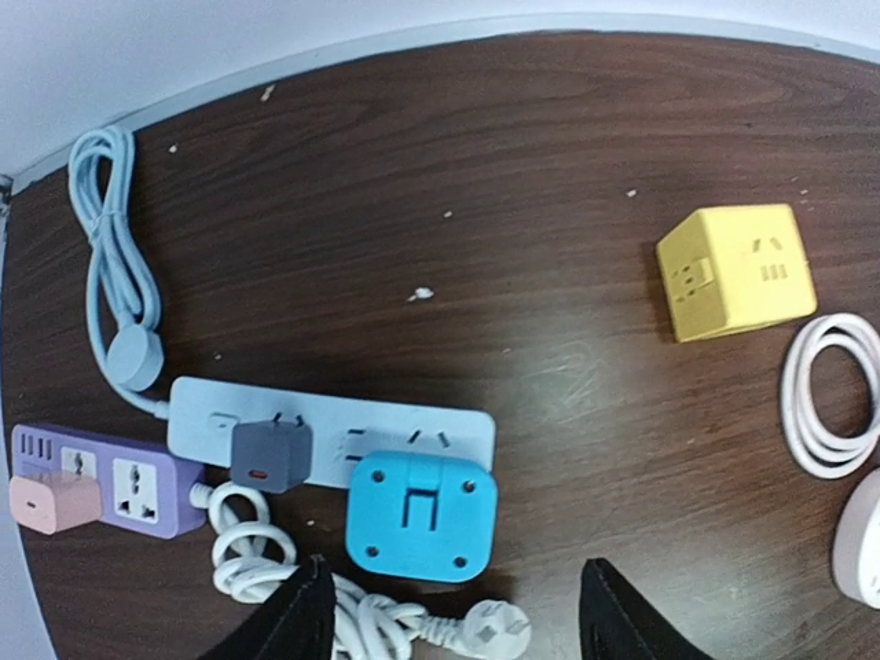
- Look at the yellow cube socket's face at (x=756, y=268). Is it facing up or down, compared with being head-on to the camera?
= up
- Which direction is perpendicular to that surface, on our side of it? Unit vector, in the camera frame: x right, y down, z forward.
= (-0.06, -0.14, -0.99)
